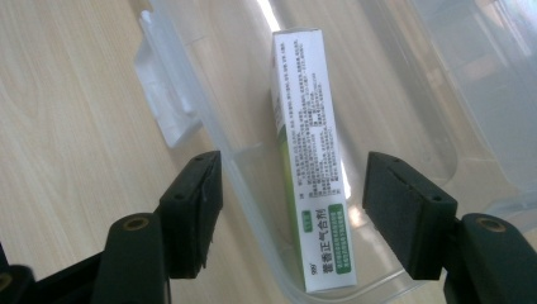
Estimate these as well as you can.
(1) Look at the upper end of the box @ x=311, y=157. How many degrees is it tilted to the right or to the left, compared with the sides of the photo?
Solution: Left by 8°.
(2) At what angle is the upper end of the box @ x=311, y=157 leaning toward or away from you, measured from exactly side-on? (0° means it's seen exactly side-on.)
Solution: Away by 2°.
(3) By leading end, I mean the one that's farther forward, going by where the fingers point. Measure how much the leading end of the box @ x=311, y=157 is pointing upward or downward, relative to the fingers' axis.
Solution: Up by 68°.
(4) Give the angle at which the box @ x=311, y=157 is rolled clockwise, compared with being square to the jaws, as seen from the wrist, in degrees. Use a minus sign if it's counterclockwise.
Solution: -9
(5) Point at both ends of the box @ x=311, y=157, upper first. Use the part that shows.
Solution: x=292, y=29 and x=330, y=290
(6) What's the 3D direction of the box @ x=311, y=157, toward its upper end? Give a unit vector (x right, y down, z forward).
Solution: [-0.13, -0.99, 0.07]
